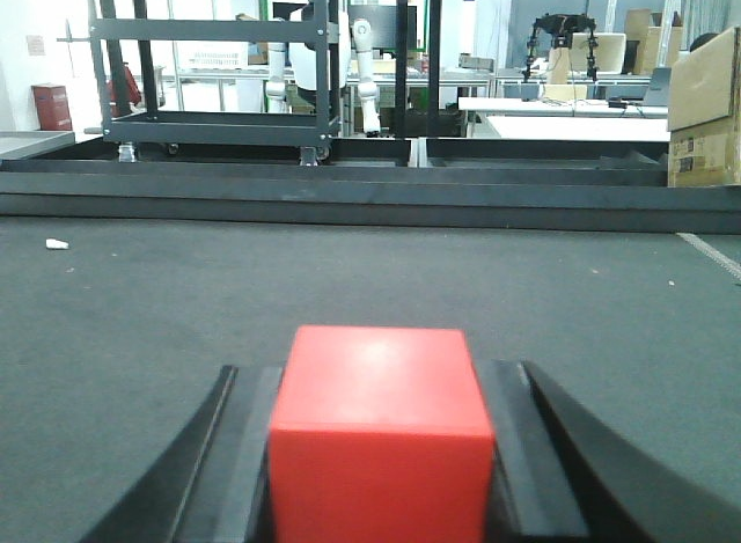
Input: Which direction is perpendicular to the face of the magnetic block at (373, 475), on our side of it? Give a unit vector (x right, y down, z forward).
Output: x=-0.05, y=0.26, z=-0.96
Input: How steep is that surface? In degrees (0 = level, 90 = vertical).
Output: 81 deg.
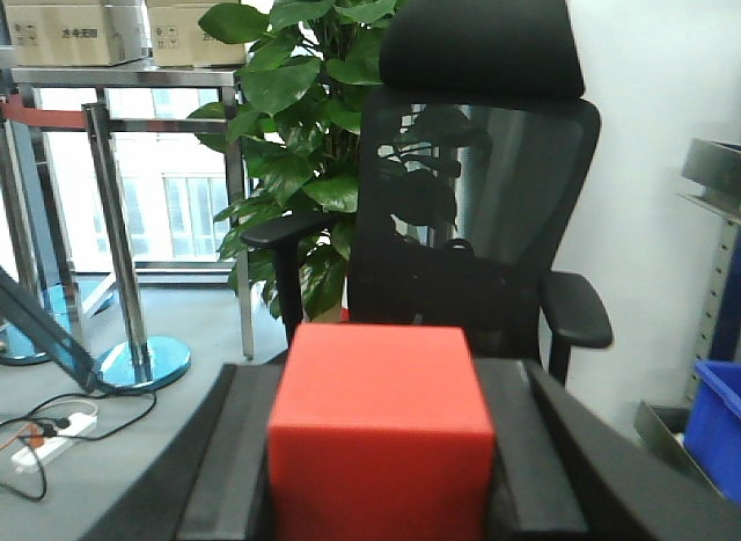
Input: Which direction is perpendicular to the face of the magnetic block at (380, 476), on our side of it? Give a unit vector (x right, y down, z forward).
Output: x=-0.01, y=0.41, z=-0.91
